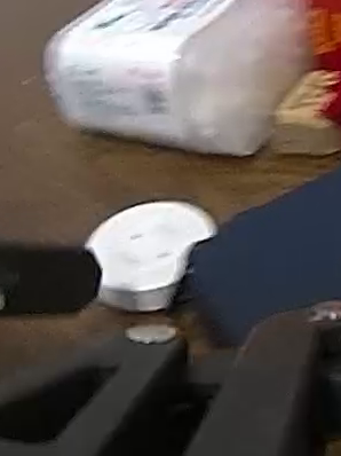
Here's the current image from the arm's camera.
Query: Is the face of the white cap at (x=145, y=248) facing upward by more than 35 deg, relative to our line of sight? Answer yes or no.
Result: Yes
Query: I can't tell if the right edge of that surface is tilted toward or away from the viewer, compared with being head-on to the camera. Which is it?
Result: Toward the viewer
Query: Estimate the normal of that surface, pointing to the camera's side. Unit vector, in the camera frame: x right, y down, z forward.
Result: [-0.23, -0.76, -0.61]
